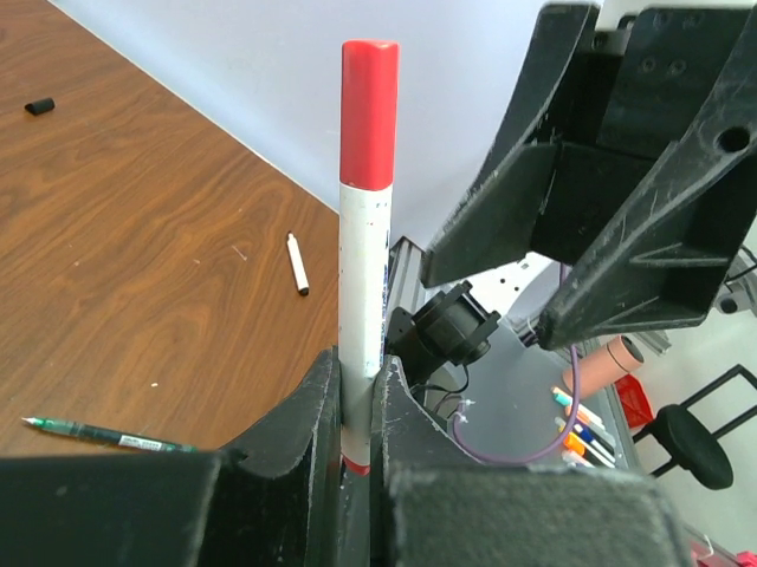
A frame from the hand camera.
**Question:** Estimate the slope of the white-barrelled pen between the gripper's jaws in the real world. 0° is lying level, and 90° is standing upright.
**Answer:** 54°

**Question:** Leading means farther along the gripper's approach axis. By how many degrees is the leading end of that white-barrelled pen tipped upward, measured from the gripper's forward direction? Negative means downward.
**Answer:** 66

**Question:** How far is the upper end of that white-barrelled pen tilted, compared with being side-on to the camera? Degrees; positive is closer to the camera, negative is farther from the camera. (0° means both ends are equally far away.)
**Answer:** 26

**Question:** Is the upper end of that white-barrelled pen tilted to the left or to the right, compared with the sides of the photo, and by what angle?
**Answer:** 2° to the right

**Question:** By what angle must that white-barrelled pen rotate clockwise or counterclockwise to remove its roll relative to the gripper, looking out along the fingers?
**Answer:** turn it 3° counterclockwise

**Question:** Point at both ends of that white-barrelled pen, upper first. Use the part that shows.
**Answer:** <372, 40> and <355, 473>

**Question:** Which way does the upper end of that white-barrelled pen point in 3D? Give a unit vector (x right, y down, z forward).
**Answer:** [0.05, -0.91, -0.40]

